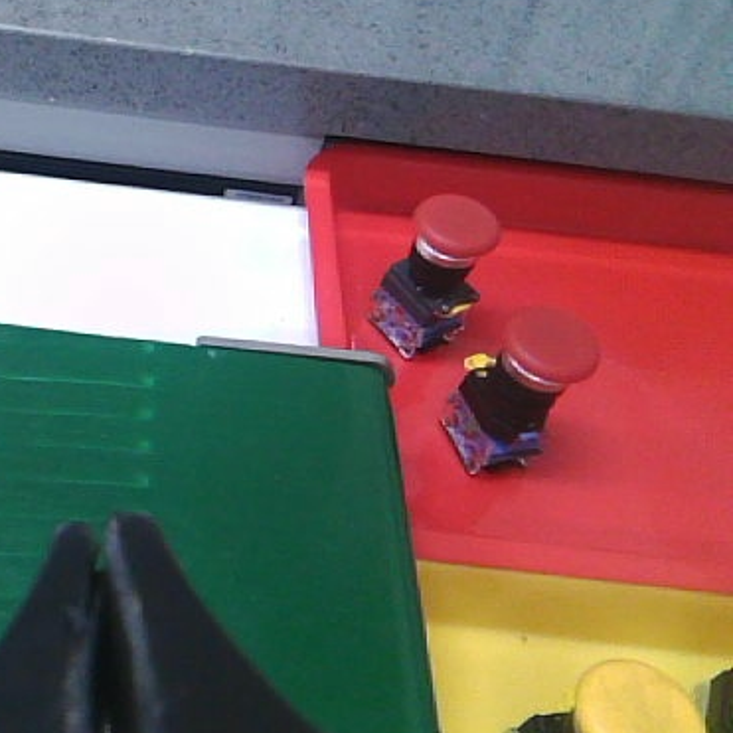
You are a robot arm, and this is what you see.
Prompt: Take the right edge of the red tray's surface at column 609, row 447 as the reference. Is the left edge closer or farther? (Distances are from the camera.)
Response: Closer

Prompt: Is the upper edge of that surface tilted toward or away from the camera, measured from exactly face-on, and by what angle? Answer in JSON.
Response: {"direction": "away", "degrees": 40}

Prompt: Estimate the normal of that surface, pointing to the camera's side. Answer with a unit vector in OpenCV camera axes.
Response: [0.25, -0.65, -0.72]

